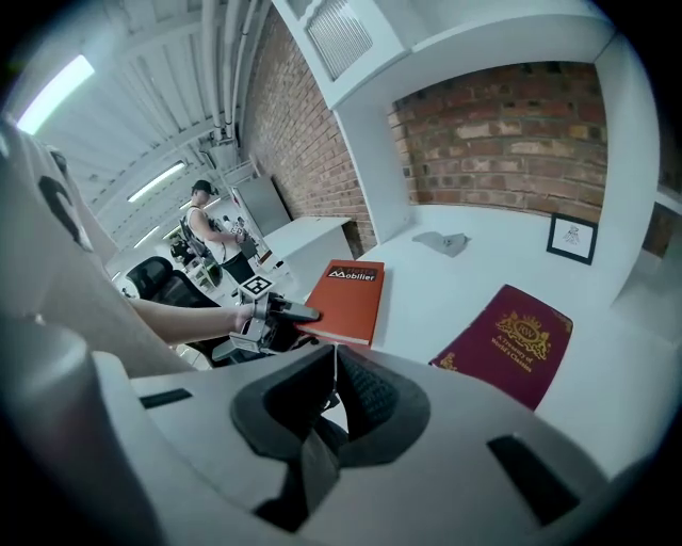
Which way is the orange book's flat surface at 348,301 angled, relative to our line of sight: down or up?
Up.

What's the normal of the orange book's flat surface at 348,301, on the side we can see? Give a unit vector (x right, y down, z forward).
(-0.11, -0.75, -0.66)

